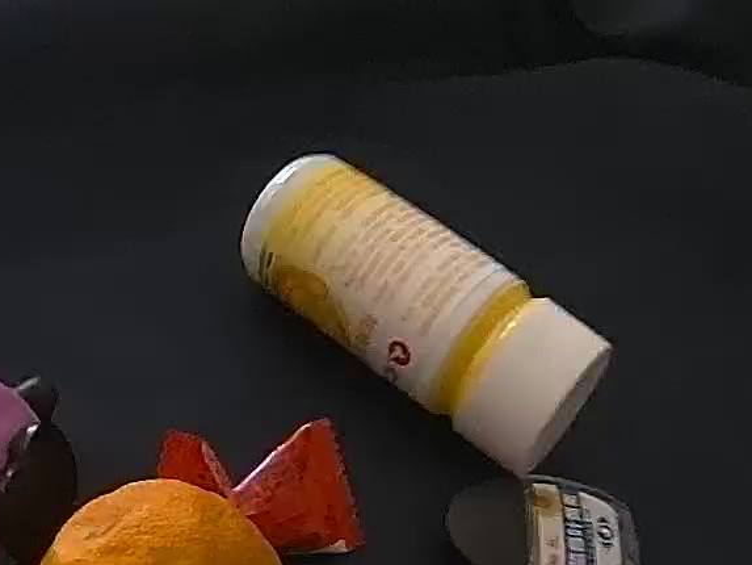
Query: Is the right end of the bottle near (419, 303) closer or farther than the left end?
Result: Closer.
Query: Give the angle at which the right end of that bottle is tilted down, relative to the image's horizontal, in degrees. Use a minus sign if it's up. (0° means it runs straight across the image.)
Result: 36
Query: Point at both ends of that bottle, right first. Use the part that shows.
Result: (572, 420) and (262, 192)
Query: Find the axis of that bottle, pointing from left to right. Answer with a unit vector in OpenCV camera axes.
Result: [0.76, 0.54, -0.35]
